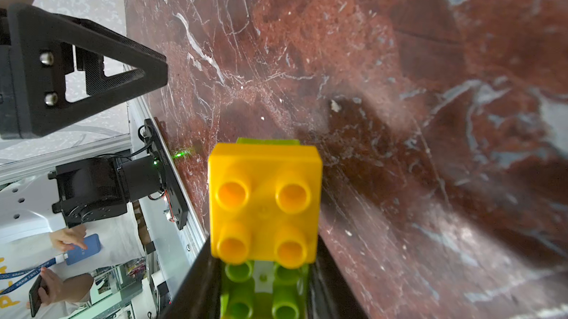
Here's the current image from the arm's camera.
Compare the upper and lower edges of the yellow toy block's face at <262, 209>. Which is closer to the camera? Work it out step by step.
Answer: Normal (right, down, forward): (0.04, 0.29, -0.96)
Result: the upper edge
